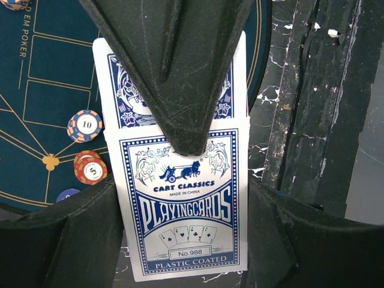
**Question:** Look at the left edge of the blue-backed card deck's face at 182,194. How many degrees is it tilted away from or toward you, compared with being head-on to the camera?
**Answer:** Toward me by 2°

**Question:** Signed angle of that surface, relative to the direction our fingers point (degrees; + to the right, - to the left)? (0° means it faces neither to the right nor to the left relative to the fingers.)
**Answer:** 3

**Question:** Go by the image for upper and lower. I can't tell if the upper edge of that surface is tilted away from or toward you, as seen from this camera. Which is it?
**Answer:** Toward me

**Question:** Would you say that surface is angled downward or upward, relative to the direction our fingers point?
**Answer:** Upward

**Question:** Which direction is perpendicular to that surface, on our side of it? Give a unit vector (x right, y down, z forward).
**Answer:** x=0.07, y=0.29, z=-0.95

